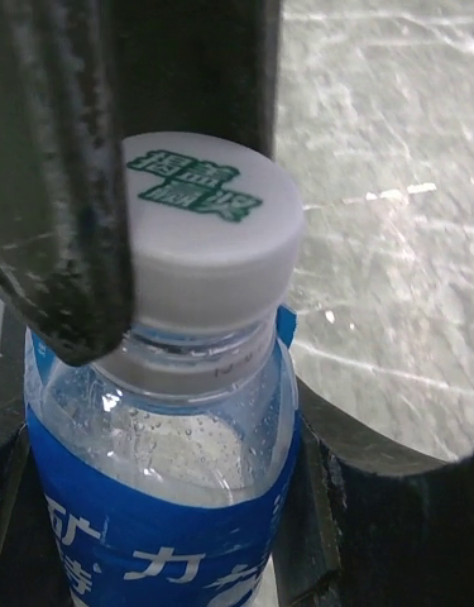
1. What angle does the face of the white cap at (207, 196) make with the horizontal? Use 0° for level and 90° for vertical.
29°.
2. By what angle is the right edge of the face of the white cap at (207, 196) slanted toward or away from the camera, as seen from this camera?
10° away from the camera.
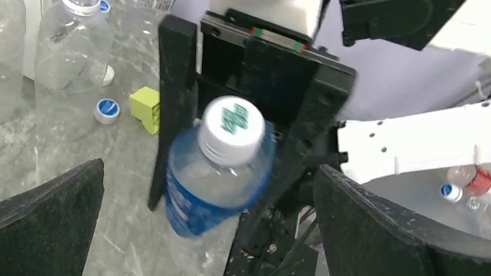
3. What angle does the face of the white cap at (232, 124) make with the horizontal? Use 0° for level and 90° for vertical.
16°.
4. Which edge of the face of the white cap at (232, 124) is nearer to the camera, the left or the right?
The left edge.
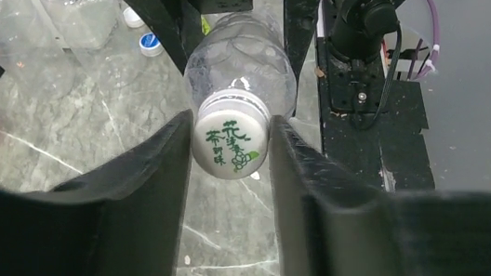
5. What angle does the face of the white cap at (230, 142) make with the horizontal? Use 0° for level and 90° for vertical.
54°.
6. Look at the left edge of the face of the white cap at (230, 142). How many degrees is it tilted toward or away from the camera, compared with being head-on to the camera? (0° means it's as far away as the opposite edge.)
5° away from the camera.
